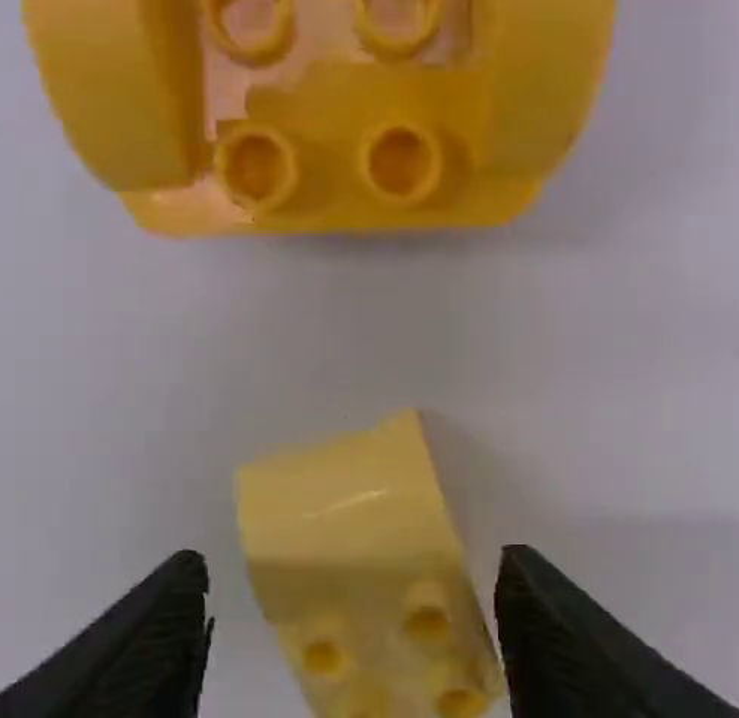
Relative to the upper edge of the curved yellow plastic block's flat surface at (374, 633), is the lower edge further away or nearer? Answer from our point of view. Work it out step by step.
Normal (right, down, forward): x=0.01, y=0.23, z=-0.97
Result: further away
